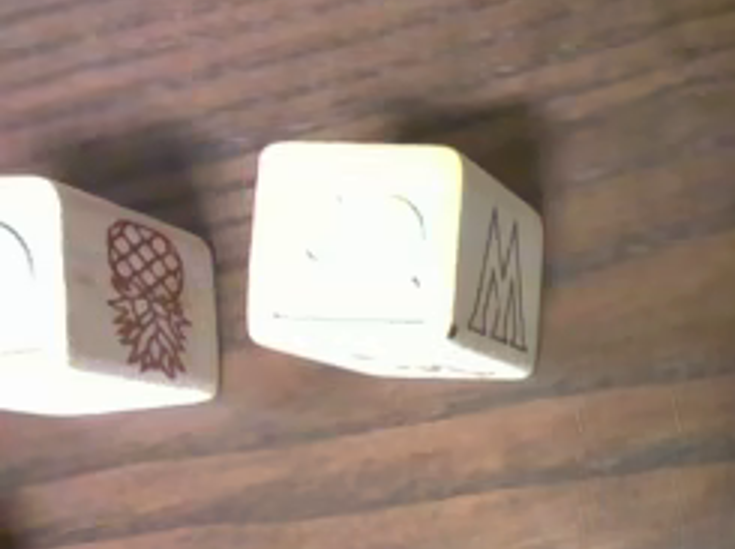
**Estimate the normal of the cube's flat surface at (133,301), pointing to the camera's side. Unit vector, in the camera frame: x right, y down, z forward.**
[0.86, -0.13, -0.49]

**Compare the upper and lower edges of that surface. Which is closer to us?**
the lower edge

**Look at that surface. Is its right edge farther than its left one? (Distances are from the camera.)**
yes

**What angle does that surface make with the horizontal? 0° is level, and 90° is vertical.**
90°

